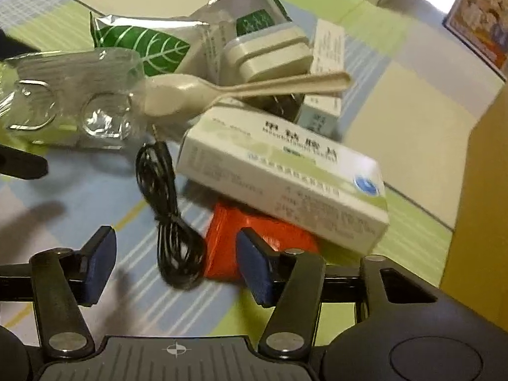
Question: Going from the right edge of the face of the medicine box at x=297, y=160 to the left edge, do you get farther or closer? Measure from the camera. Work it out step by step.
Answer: Normal (right, down, forward): (0.35, -0.74, -0.57)
Result: Closer

